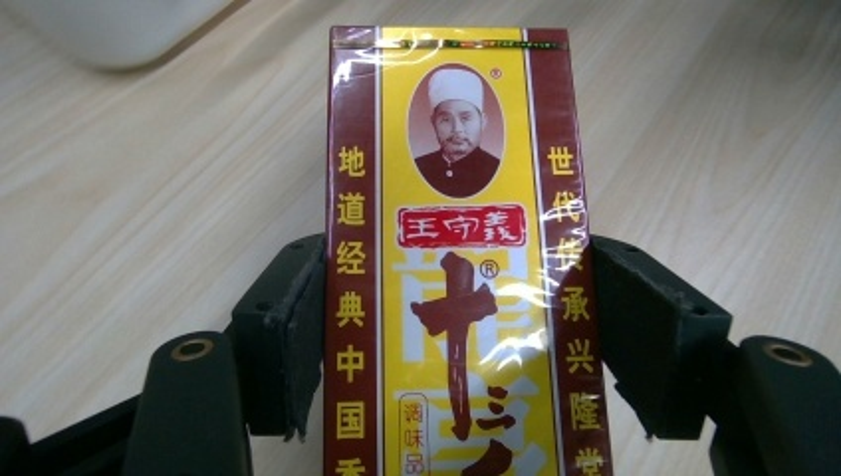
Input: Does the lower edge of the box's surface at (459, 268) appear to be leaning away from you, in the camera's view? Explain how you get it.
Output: Normal (right, down, forward): x=0.05, y=-0.22, z=-0.97
Result: no
